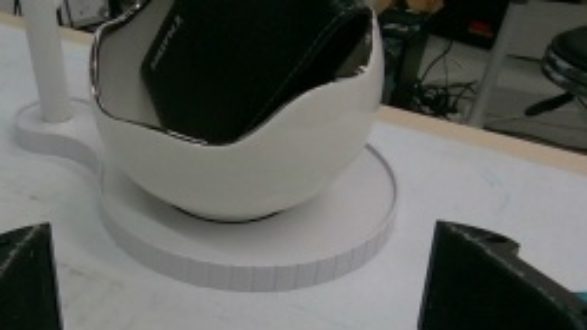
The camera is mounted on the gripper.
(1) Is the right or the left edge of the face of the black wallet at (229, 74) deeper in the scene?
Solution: Left.
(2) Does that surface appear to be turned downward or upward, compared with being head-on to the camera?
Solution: Up.
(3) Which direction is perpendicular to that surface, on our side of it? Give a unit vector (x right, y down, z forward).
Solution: (-0.68, -0.14, -0.72)
